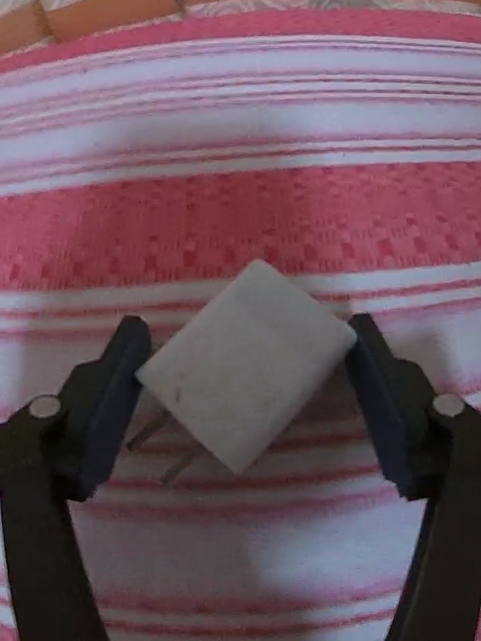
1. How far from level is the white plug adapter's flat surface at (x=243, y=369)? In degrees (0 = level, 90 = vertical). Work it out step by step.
Normal (right, down, forward): [-0.05, -0.37, -0.93]
Up: [-0.04, -0.41, -0.91]
Result: 3°
